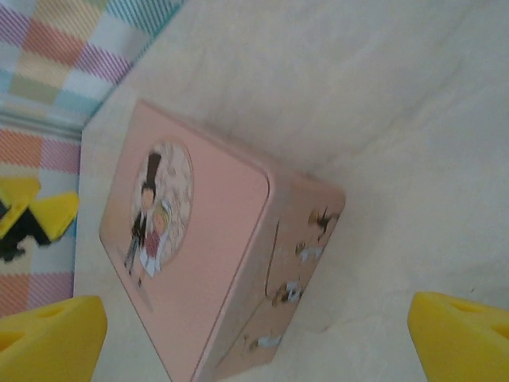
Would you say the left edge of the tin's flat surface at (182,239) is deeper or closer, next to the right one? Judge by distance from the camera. Deeper
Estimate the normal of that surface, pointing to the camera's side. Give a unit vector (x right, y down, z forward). (-0.71, -0.13, -0.69)
